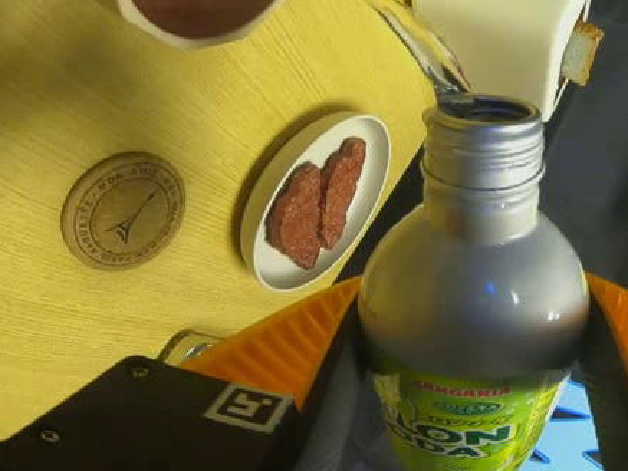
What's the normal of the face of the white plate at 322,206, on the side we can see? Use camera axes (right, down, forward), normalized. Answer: x=0.78, y=0.43, z=-0.45
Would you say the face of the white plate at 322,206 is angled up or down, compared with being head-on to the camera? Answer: down
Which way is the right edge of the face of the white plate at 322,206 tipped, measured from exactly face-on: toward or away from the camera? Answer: away from the camera
